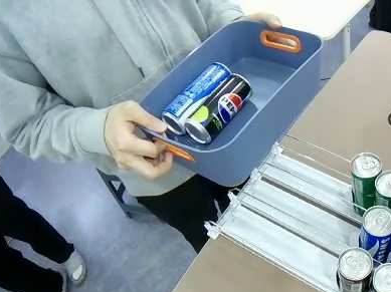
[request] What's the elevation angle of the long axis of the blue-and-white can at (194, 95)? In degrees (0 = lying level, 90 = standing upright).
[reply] 1 degree
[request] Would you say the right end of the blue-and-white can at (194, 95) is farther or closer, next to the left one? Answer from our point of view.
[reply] farther
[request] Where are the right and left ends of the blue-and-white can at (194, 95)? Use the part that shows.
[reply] (225, 65) and (165, 125)
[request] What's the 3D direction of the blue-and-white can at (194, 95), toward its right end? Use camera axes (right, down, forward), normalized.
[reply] (0.62, -0.71, 0.35)
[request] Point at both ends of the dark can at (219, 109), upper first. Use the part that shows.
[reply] (247, 81) and (193, 138)
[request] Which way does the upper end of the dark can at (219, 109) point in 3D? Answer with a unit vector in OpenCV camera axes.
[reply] (0.61, -0.70, 0.38)
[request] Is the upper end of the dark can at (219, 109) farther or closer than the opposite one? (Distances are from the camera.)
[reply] farther
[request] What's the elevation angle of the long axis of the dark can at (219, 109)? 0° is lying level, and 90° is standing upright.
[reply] 3 degrees
